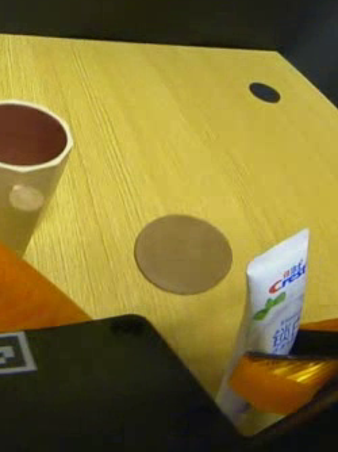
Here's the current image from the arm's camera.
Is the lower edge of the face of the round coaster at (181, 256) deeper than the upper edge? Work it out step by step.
Normal (right, down, forward): (0.39, -0.54, -0.75)
Result: No
